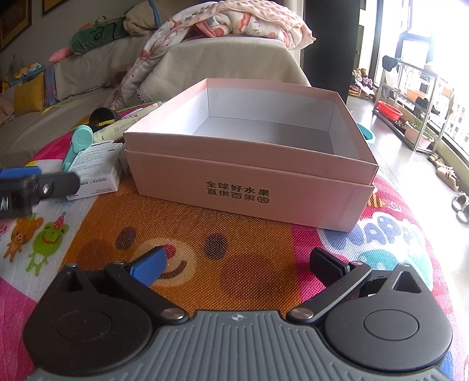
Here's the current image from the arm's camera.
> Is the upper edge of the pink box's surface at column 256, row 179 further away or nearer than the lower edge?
Nearer.
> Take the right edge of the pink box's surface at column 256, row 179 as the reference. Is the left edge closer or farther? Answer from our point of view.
Farther.
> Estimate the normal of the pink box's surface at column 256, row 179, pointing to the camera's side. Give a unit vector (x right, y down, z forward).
x=-0.25, y=0.59, z=-0.77
